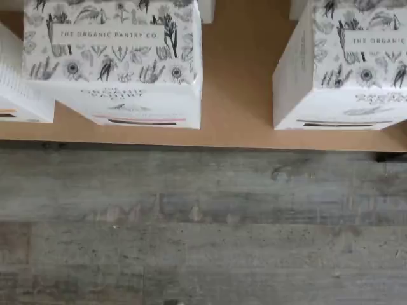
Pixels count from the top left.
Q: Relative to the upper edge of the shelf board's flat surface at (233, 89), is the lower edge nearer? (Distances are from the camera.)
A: yes
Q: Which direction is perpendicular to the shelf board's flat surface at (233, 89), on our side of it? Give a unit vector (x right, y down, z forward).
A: x=-0.02, y=-0.09, z=-1.00
